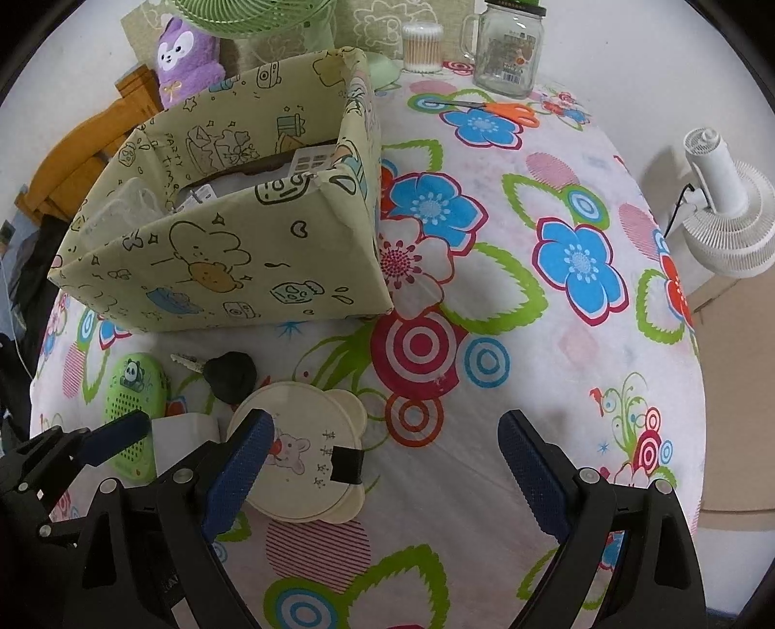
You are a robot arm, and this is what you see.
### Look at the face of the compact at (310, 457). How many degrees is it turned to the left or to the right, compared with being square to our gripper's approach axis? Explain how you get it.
Normal (right, down, forward): [-0.05, -0.41, -0.91]
Fingers: [-0.01, -0.20, 0.98]
Result: 4° left

